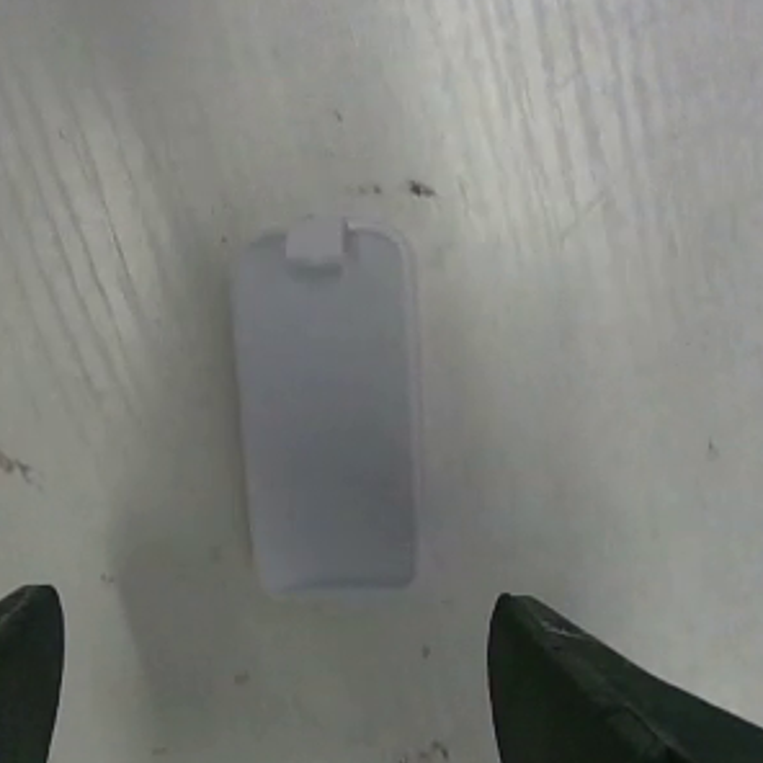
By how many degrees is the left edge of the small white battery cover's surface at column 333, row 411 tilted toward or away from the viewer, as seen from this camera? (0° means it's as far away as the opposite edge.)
2 degrees away.

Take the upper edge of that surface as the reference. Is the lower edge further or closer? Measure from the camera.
Further.

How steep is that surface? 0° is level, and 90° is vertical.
0 degrees.

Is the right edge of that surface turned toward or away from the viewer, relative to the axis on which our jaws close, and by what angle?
5 degrees toward.

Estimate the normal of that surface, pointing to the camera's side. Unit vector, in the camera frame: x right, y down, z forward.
[0.00, 0.20, -0.98]

